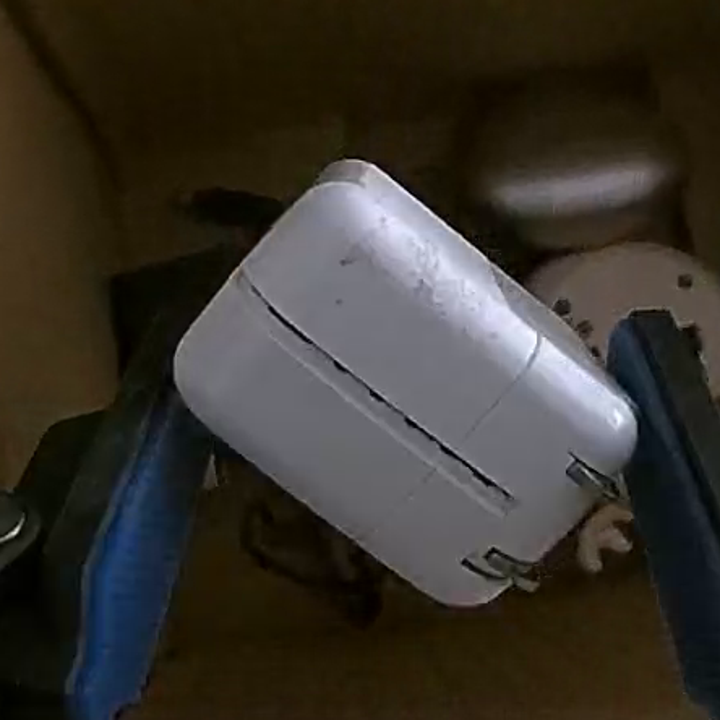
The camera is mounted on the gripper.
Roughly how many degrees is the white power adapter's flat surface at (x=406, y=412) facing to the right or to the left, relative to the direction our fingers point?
3 degrees left.
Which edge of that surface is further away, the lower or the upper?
Lower.
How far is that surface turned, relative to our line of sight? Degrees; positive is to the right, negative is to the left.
-3
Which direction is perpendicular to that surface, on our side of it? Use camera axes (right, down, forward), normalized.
(-0.09, 0.33, -0.94)
